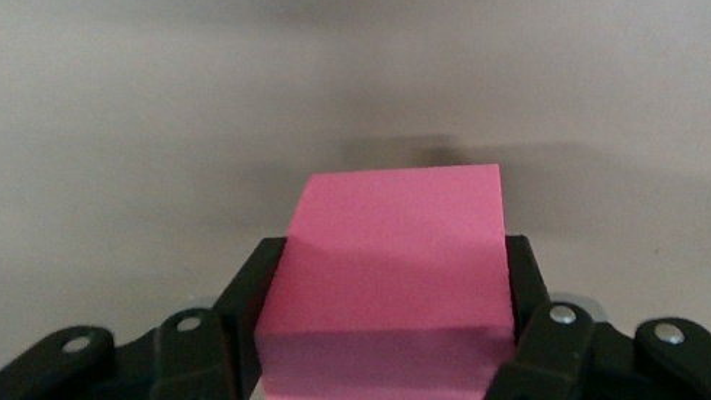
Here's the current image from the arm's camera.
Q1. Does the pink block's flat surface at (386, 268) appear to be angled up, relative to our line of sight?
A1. Yes

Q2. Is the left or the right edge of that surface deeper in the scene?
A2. The left edge

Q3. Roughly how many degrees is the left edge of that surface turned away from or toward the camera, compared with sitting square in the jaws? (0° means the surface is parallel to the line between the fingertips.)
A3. 6° away from the camera

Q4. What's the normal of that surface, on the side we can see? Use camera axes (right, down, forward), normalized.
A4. [-0.17, -0.78, -0.60]

